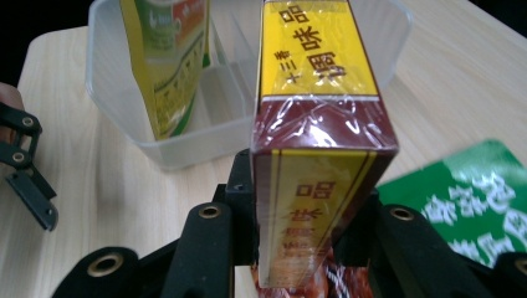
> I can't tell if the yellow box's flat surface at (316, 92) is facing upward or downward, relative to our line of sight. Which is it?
Up.
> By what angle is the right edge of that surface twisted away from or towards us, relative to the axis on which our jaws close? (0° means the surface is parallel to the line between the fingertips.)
0 degrees.
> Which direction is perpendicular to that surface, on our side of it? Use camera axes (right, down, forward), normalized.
x=0.01, y=-0.55, z=-0.84
